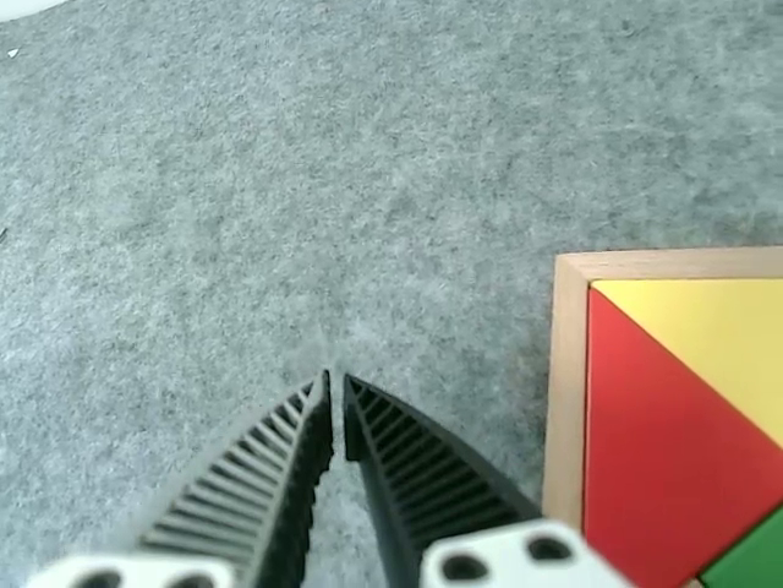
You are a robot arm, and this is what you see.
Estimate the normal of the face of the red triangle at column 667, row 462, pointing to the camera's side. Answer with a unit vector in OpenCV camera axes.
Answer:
(-0.36, -0.39, -0.85)
